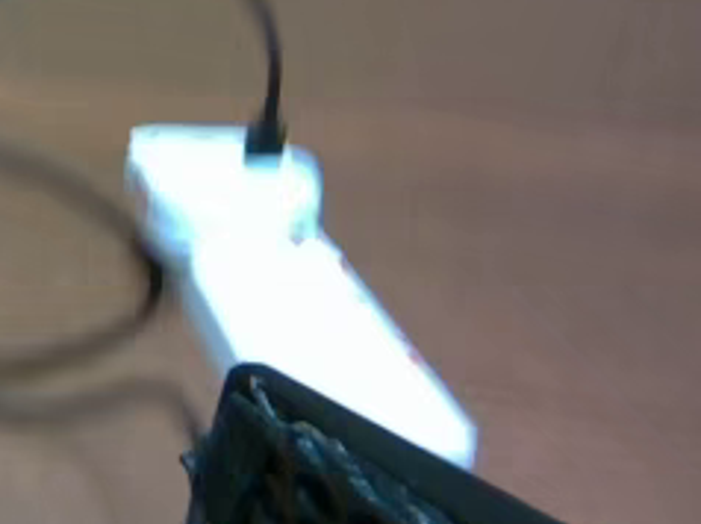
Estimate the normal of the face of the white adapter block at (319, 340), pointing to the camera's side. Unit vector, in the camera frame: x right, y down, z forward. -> (0.25, -0.81, -0.53)
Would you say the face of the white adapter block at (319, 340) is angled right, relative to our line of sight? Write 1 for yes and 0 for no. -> 1
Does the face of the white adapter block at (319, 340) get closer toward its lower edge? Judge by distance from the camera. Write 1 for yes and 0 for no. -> 1
